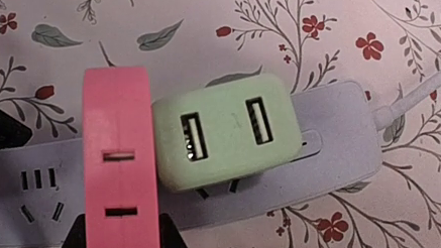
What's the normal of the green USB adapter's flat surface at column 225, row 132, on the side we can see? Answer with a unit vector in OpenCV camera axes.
(0.17, -0.20, -0.97)

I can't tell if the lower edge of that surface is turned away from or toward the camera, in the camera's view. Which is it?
Toward.

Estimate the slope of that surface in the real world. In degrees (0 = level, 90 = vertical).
6°.

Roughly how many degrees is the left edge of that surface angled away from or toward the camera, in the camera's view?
Toward by 11°.

